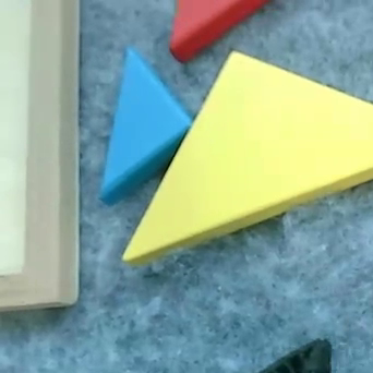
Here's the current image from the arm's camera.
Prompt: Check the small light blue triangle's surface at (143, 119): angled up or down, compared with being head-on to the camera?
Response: up

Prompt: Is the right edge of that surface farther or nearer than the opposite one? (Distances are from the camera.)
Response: nearer

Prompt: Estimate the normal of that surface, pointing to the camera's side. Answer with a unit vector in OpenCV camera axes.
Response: (-0.40, -0.31, -0.86)

